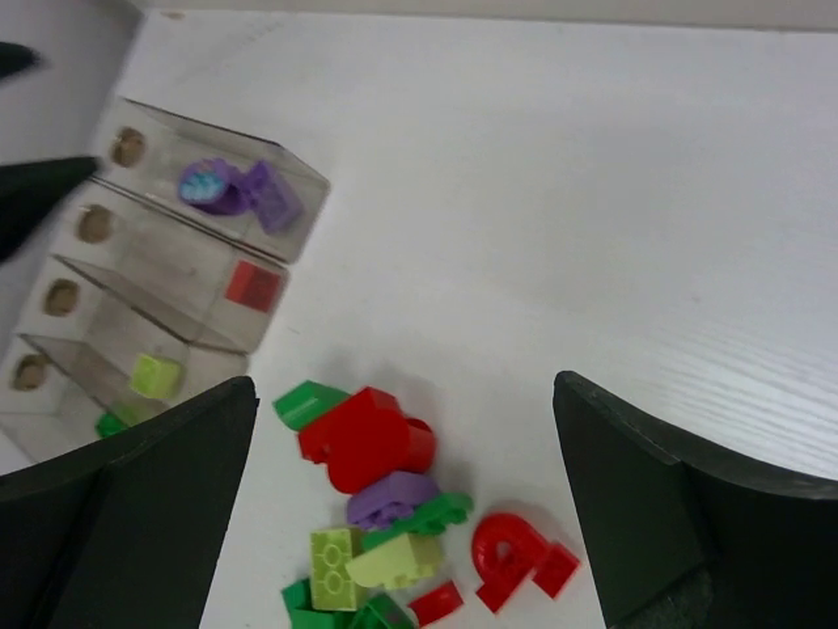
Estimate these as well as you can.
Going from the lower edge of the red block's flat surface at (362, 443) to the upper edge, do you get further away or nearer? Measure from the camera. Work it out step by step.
Normal (right, down, forward): (-0.50, -0.35, -0.79)
Result: further away
